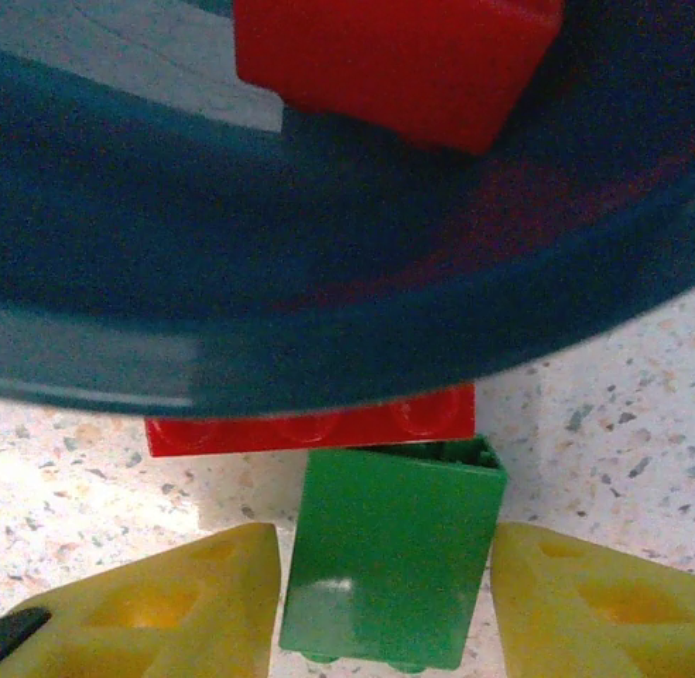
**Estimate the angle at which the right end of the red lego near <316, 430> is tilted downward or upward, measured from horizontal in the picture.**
5° up

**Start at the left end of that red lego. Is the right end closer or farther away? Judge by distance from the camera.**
Closer

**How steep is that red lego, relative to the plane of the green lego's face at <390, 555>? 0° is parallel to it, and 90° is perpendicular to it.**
4°

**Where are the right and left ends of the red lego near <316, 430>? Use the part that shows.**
<476, 416> and <146, 443>

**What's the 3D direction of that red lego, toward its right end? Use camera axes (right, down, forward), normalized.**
[0.99, -0.09, -0.12]

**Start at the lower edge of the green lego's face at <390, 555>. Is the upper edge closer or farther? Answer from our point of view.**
Closer

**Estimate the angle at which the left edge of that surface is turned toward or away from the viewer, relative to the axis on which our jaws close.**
1° toward

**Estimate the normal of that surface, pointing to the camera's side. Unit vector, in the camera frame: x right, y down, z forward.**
[-0.03, 0.22, -0.97]

